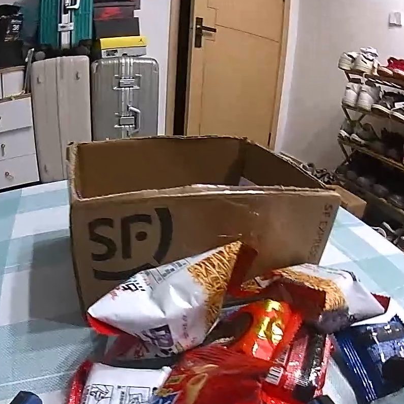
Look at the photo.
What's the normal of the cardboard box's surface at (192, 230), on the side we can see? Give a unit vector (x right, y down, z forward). [0.33, 0.41, -0.85]
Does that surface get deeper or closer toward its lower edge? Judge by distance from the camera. deeper
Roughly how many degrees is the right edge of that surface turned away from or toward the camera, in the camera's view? 21 degrees away
